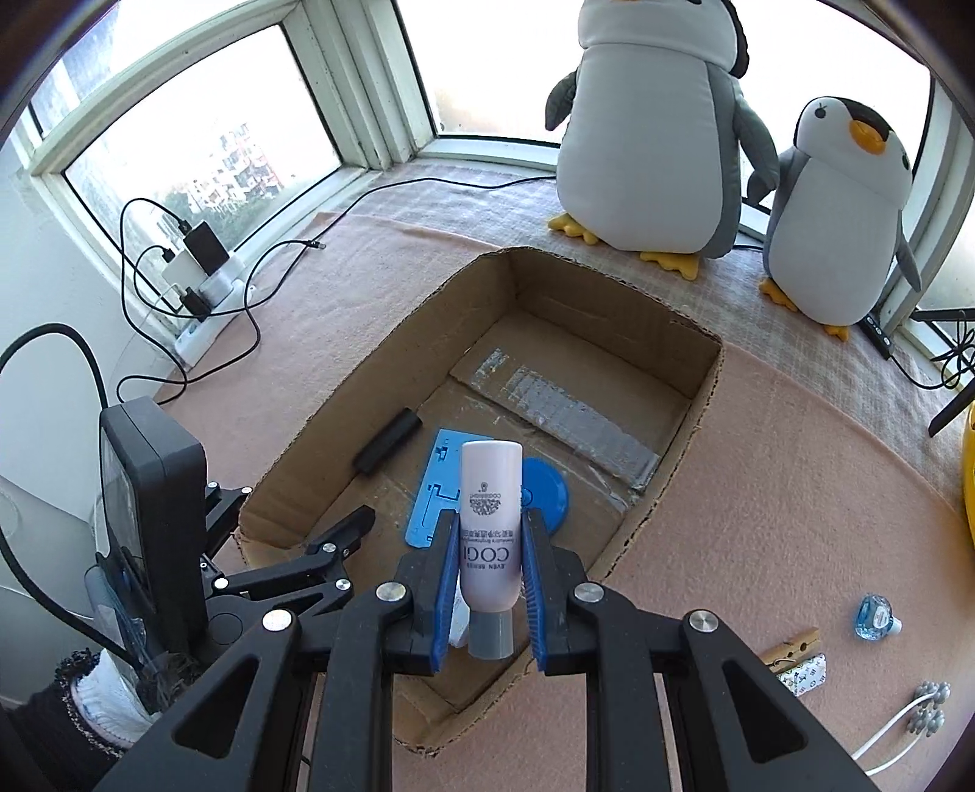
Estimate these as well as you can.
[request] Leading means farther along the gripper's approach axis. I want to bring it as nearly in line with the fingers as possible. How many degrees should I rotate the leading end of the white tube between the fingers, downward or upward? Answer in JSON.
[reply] {"turn": "down", "degrees": 73}
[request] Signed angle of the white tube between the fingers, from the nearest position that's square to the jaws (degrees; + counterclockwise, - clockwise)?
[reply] 0
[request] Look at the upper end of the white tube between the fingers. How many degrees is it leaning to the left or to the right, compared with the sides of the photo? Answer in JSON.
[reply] {"direction": "none", "degrees": 0}
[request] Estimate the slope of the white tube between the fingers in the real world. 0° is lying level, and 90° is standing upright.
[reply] 24 degrees.
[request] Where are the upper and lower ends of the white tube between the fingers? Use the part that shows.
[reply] (491, 440) and (491, 659)
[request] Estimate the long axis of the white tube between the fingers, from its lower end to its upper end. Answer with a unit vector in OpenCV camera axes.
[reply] x=0.00, y=-0.99, z=0.12
